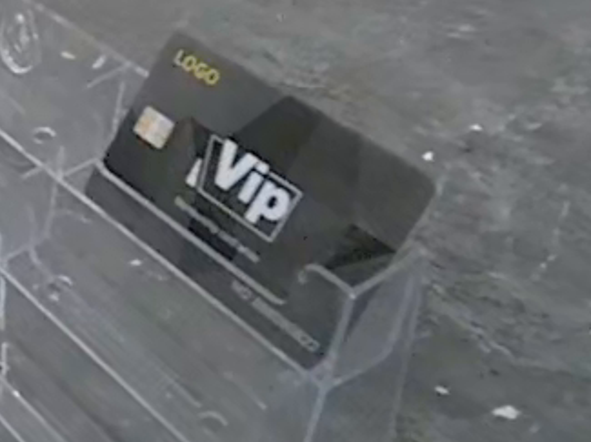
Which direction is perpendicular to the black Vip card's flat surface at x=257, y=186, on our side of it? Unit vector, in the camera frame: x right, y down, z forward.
[-0.50, -0.14, -0.86]

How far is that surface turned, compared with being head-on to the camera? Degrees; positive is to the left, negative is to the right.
32

